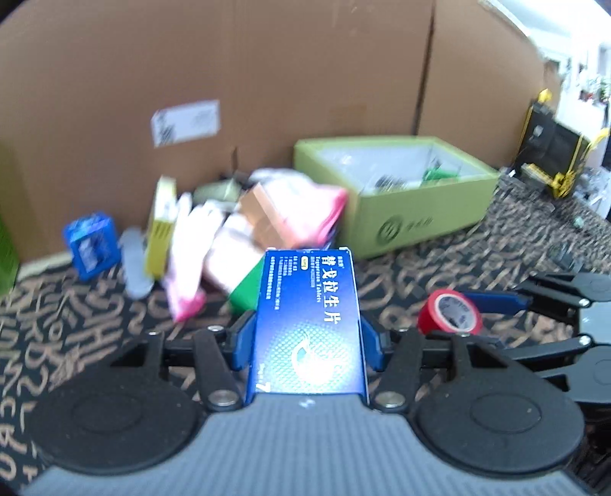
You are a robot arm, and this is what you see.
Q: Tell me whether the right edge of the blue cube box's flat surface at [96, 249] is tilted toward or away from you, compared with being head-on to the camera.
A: Away.
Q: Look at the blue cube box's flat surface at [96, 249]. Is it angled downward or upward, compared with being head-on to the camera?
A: Down.
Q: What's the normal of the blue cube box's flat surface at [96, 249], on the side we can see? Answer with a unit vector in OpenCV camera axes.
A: (0.80, 0.29, -0.52)
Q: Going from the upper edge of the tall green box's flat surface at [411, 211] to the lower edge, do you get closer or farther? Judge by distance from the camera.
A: Farther.
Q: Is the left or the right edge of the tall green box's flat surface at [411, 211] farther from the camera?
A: Right.
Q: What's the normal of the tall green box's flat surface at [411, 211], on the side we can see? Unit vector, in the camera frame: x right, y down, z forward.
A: (0.42, 0.59, -0.69)
